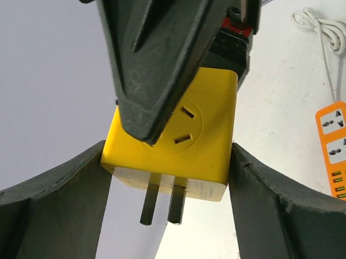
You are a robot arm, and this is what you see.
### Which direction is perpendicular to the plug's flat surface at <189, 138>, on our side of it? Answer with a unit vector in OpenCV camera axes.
[-0.08, -0.34, -0.94]

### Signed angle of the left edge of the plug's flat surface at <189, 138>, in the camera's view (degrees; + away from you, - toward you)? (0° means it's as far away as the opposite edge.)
1

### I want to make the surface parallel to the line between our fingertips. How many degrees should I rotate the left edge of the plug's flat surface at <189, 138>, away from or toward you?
Turn it 3 degrees toward me.

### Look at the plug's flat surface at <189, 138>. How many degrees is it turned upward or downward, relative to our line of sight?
18 degrees up.

